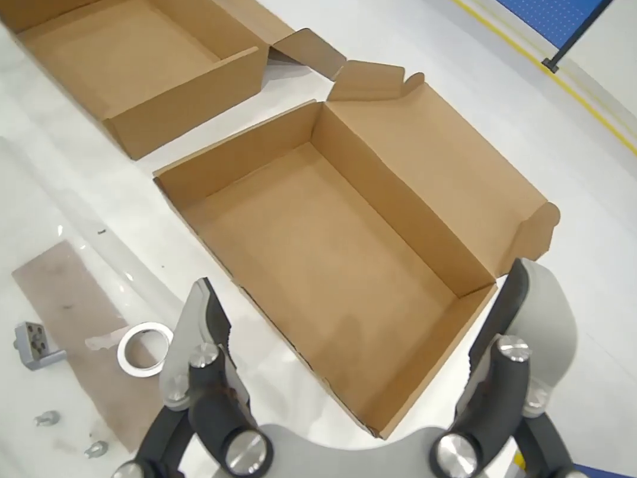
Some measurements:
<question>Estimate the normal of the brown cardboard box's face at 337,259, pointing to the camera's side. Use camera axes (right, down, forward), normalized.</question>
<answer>x=0.18, y=-0.41, z=-0.89</answer>
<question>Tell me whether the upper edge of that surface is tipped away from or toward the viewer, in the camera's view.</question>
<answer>Away from the viewer.</answer>
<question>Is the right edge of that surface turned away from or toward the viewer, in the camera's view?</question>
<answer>Away from the viewer.</answer>
